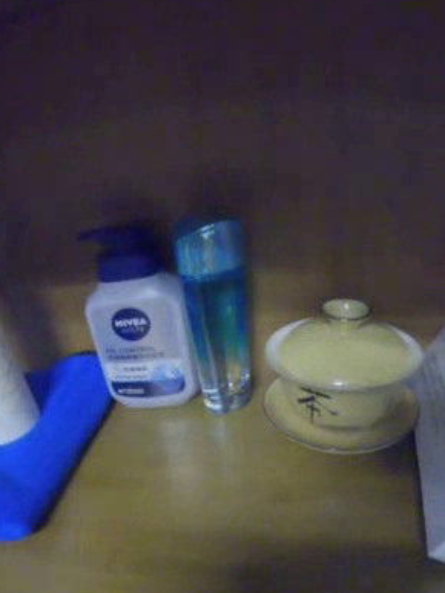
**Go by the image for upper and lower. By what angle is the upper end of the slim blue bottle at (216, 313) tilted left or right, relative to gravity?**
0 degrees

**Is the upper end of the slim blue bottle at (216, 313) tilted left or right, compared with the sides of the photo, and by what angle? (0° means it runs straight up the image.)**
7 degrees left

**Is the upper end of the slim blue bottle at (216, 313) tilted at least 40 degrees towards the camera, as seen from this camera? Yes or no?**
No

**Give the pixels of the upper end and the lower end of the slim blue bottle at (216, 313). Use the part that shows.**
(204, 216) and (230, 412)

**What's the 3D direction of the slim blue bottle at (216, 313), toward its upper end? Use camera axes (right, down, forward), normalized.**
x=-0.10, y=-0.91, z=-0.40

